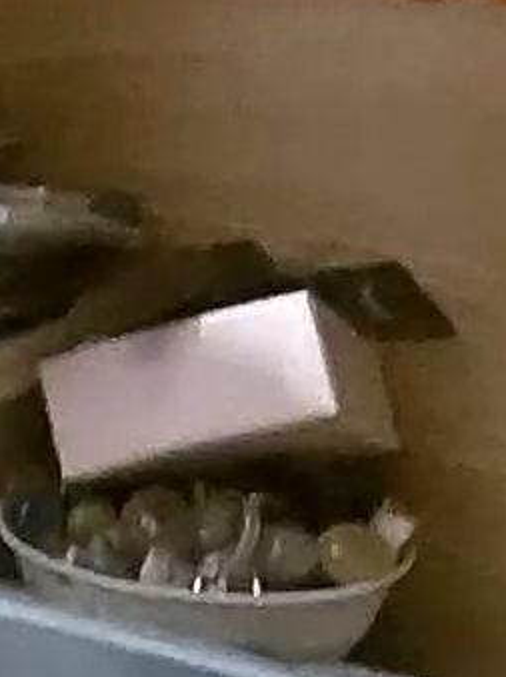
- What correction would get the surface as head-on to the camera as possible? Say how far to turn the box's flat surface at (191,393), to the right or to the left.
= turn it 20 degrees right
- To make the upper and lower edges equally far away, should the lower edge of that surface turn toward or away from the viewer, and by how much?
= turn it 4 degrees away from the viewer
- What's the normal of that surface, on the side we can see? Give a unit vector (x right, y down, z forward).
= x=-0.30, y=-0.11, z=-0.95
